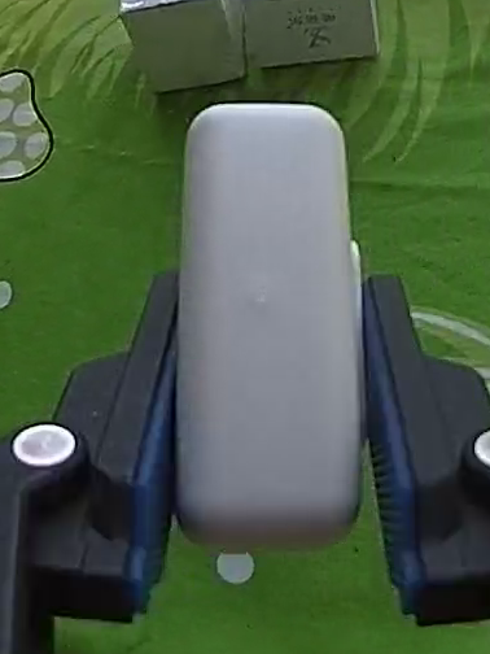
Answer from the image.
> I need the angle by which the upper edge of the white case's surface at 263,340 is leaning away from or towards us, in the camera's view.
15° away.
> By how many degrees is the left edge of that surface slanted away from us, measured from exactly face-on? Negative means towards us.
-2
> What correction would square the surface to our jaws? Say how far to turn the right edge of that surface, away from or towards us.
Turn it 3° towards us.
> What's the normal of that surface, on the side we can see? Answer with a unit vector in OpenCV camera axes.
x=0.01, y=-0.27, z=-0.96
